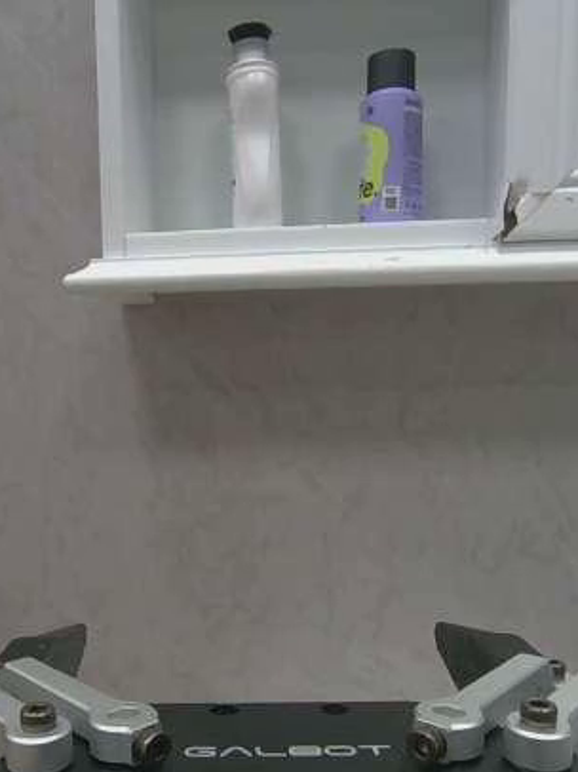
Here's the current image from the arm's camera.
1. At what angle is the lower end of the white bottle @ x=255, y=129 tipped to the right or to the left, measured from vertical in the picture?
2 deg to the right
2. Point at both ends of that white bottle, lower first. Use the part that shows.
x=259, y=226 and x=252, y=23
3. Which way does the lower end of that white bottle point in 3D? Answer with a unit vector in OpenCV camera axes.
[0.04, 1.00, -0.03]
